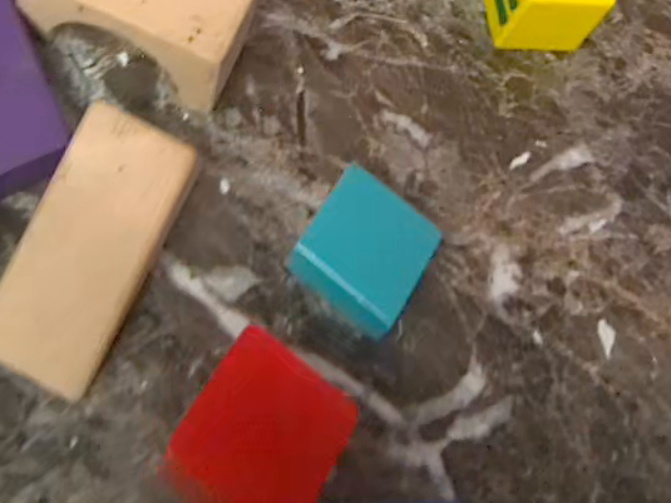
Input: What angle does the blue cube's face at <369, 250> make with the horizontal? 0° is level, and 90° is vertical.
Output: 1°
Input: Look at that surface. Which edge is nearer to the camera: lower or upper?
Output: lower
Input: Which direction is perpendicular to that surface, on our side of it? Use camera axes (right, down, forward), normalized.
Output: (0.22, -0.31, -0.92)
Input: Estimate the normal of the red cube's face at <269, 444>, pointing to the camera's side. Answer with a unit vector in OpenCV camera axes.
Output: (0.22, -0.30, -0.93)
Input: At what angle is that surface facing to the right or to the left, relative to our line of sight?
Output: right by 9°
